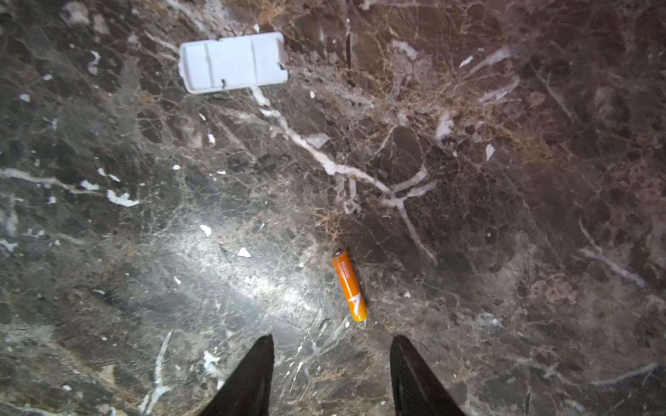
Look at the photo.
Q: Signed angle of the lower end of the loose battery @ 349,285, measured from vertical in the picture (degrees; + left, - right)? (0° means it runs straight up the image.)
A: -18
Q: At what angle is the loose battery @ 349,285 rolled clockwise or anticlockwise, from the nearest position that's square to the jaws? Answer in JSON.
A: {"direction": "anticlockwise", "degrees": 21}
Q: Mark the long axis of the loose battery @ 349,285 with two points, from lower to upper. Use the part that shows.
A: 361,321 and 338,251
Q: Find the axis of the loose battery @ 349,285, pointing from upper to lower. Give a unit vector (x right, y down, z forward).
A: (0.33, 0.94, 0.04)
